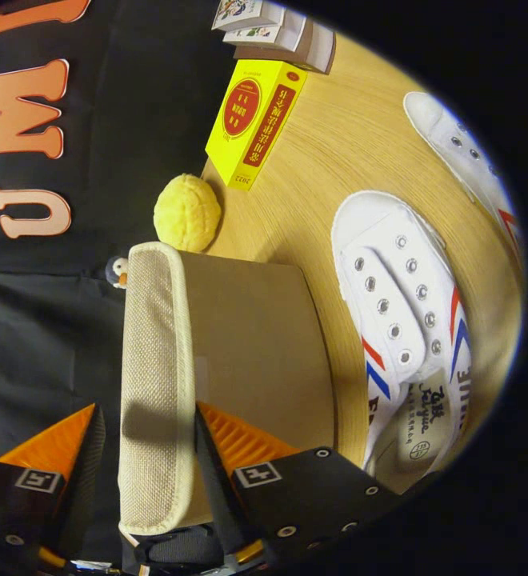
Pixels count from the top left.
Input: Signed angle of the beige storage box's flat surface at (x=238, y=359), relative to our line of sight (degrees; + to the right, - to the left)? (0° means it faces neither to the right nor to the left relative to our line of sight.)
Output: 33
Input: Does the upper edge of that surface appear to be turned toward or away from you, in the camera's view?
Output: away
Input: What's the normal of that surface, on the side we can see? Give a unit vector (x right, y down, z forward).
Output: x=0.57, y=-0.49, z=-0.65
